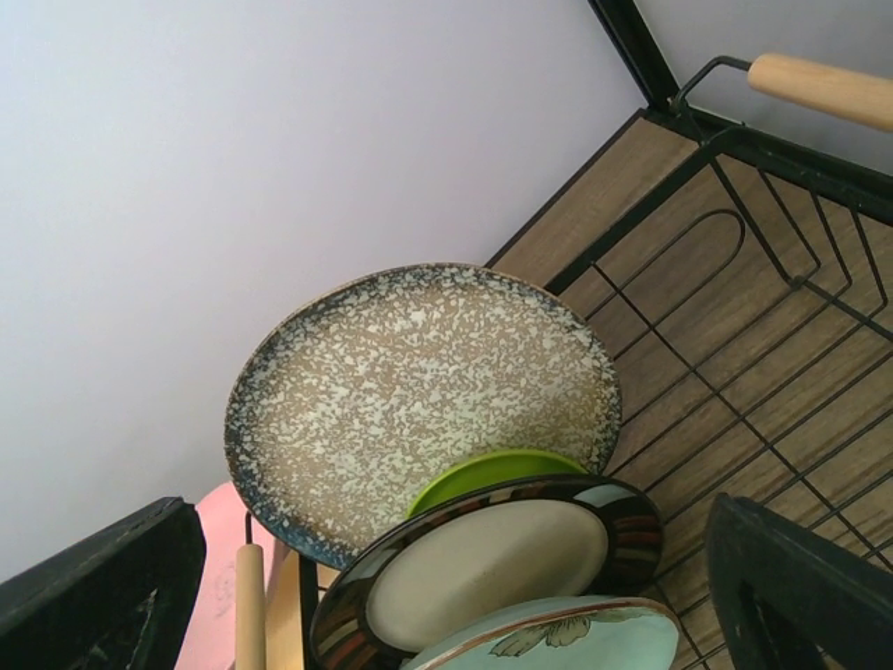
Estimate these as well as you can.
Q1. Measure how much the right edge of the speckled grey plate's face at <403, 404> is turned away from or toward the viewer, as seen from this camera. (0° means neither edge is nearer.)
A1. Away from the viewer by 7 degrees.

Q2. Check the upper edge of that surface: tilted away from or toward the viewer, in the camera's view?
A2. Toward the viewer.

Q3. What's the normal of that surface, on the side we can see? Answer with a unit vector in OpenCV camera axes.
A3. (0.16, 0.50, -0.85)

